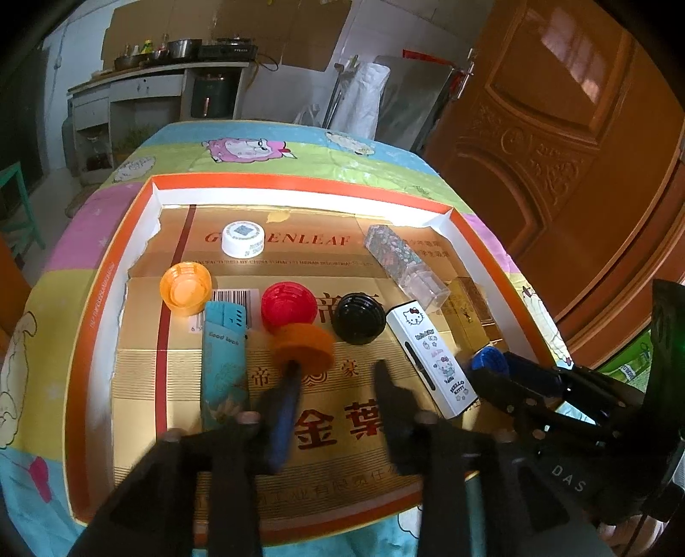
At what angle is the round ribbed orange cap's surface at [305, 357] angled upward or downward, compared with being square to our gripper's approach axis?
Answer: 26 deg down.
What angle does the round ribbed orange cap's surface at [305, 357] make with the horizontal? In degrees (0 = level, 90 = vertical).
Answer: 79 deg.
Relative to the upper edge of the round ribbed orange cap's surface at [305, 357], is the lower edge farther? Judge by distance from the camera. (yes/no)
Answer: Yes.
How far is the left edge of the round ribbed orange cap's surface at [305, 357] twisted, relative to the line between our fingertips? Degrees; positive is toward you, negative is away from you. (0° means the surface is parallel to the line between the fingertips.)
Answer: 4
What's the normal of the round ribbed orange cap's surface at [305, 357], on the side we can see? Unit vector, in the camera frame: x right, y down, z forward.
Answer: x=0.09, y=0.60, z=-0.80
